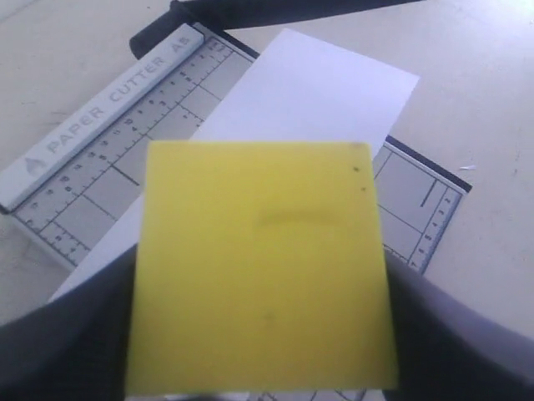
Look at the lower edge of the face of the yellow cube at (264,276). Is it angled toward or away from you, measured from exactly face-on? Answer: Toward me.
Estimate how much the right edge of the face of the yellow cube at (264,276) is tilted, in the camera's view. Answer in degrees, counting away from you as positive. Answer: 2
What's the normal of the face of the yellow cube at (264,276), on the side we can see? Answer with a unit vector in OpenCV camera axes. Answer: (0.05, -0.33, -0.94)
